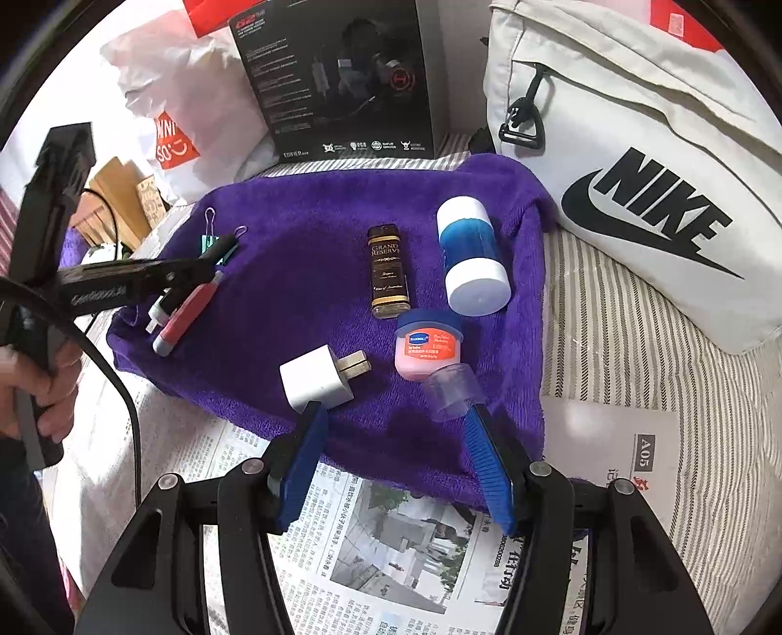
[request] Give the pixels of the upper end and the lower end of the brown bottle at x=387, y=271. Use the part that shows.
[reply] x=382, y=224 and x=391, y=318
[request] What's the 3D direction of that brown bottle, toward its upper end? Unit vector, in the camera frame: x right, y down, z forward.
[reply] [-0.08, -0.82, 0.57]
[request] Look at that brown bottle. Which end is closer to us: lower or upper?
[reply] The lower end
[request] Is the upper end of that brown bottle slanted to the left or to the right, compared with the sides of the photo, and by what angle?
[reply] 5° to the left
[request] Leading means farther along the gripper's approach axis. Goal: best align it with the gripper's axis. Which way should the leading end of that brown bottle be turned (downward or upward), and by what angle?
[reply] Turn it 43° downward
